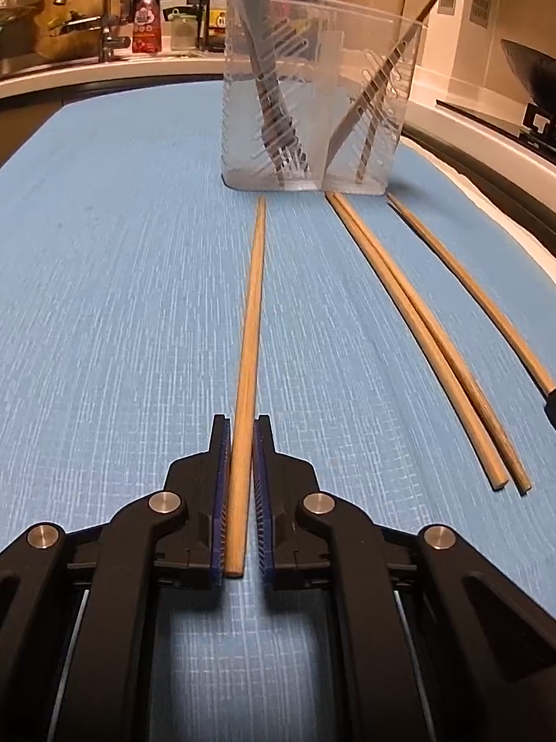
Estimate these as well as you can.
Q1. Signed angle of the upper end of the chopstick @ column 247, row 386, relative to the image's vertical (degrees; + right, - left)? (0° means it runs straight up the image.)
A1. 4

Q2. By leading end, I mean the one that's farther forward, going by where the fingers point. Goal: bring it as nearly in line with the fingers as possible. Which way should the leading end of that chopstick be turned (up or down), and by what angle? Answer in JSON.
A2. {"turn": "down", "degrees": 26}

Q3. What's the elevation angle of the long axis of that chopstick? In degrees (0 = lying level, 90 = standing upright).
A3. 2 degrees

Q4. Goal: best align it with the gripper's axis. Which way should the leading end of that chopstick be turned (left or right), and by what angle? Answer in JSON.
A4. {"turn": "left", "degrees": 5}

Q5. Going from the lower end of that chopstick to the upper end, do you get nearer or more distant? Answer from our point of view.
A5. More distant

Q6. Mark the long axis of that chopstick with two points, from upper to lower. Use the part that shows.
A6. column 261, row 195 and column 231, row 576

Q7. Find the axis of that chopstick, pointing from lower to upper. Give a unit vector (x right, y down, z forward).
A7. (0.00, -0.74, 0.68)

